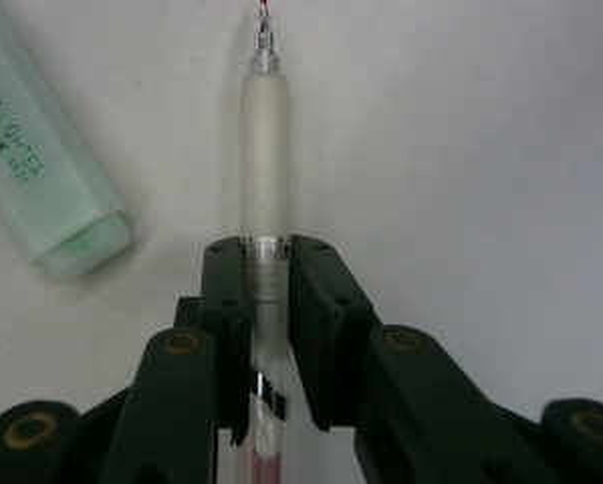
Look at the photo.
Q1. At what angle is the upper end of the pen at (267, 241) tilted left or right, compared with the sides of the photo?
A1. 2 degrees left.

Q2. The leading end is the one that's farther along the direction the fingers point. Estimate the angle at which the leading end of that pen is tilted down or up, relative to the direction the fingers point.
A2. 68 degrees up.

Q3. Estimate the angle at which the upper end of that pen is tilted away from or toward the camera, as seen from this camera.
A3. 6 degrees away from the camera.

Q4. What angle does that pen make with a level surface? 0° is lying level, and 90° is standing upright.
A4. 3 degrees.

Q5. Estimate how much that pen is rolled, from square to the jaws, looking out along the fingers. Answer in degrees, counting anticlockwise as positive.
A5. 1

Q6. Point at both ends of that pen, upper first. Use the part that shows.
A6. (261, 1) and (273, 482)

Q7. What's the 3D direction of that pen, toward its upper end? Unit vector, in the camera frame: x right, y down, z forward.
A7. [-0.03, -1.00, 0.08]

